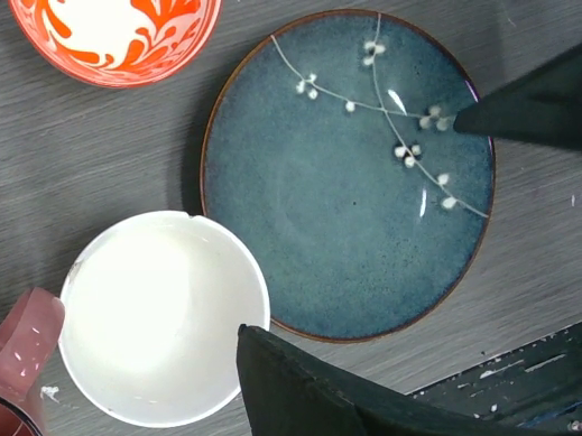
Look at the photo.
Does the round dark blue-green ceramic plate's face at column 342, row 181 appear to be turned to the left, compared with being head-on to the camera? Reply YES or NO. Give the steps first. Normal (right, down, forward): [0.49, -0.02, -0.87]
Result: NO
